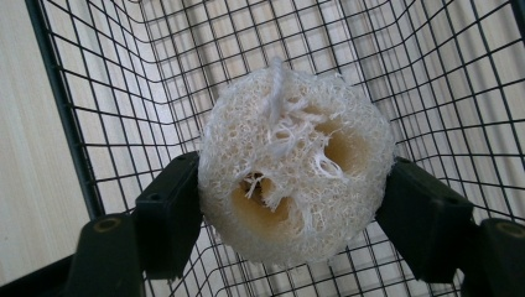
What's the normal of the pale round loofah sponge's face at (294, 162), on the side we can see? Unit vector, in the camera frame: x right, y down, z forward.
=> [0.08, 0.16, -0.98]
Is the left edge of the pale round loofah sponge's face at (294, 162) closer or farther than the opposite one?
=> closer
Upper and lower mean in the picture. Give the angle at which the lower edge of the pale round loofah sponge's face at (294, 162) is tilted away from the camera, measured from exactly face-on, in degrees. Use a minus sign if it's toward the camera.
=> 12
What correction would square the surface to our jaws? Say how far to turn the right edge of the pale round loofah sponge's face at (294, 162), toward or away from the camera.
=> turn it toward the camera by 4°
